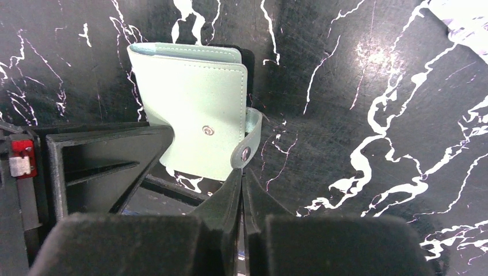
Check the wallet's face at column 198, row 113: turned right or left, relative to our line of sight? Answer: Left.
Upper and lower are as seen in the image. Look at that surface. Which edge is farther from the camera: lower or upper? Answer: Lower.
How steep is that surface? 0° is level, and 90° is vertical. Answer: 2 deg.
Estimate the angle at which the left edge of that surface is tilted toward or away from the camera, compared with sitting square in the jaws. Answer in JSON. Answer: {"direction": "away", "degrees": 13}
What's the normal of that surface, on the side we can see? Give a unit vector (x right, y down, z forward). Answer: [-0.21, 0.63, -0.75]
